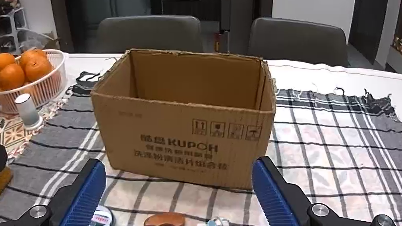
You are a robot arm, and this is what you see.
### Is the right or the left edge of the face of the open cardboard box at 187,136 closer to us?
Right.

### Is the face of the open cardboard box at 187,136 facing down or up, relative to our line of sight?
Down.

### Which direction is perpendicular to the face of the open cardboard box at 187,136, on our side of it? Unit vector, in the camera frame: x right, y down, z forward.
x=-0.16, y=0.61, z=-0.77

